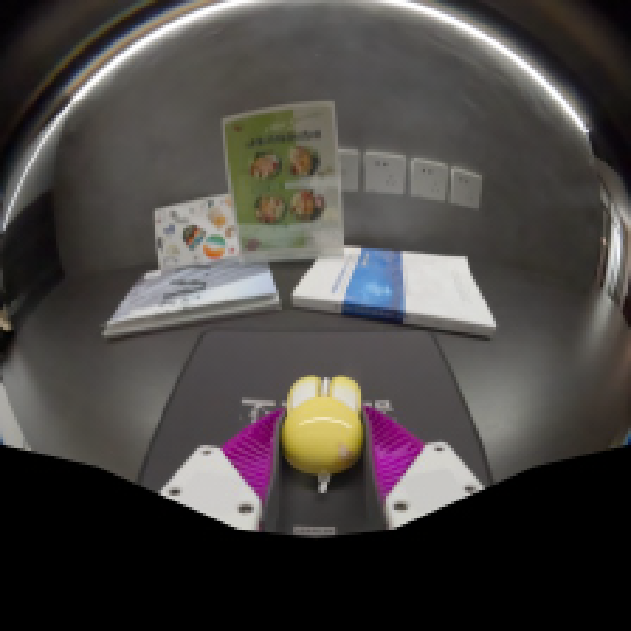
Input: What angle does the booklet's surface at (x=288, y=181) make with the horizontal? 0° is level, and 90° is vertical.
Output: 89°
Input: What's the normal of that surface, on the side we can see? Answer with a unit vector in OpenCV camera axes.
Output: [-0.05, 0.56, -0.83]
